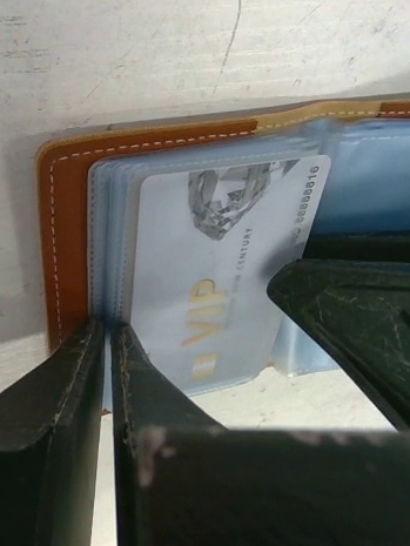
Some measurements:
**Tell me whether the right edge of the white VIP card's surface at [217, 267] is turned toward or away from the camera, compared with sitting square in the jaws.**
Away

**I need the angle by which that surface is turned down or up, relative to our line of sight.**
38 deg down

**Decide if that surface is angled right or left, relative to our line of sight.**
Right

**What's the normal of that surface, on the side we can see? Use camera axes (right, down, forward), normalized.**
[0.39, 0.57, -0.73]

